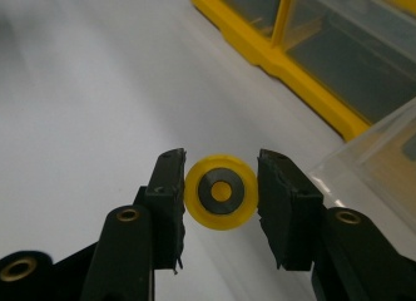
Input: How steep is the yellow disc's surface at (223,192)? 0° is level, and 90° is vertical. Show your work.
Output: Normal (right, down, forward): x=0.03, y=-0.02, z=-1.00
Up: x=-0.01, y=-0.47, z=-0.88
Result: 27 degrees
